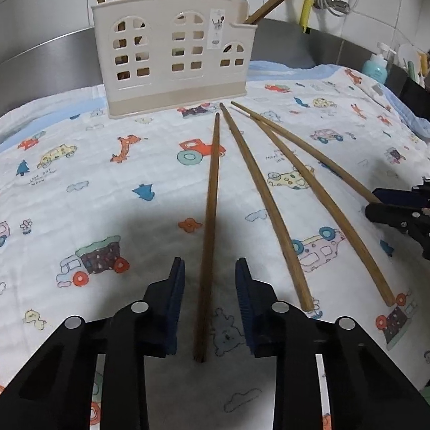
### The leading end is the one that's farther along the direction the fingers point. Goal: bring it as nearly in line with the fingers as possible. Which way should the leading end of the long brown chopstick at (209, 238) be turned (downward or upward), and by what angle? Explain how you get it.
Ends: upper (218, 112); lower (199, 362)
Axis, lower to upper (right, down, forward): [0.05, -0.81, 0.58]
Fingers: [-0.03, -0.29, 0.96]
Result: turn it downward by 38 degrees

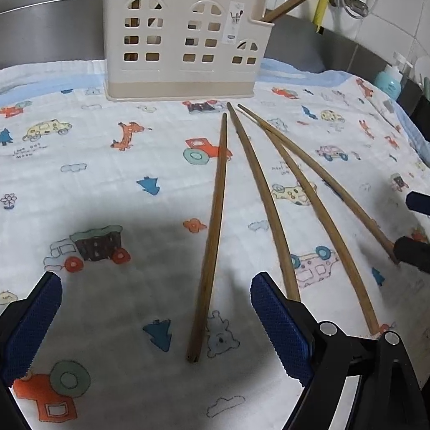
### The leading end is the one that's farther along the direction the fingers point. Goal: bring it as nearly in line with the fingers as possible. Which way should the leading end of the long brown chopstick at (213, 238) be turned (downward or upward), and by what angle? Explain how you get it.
Ends: upper (225, 113); lower (191, 362)
Axis, lower to upper (right, down, forward): [0.10, -0.79, 0.61]
Fingers: [-0.23, -0.30, 0.93]
Result: turn it downward by 37 degrees

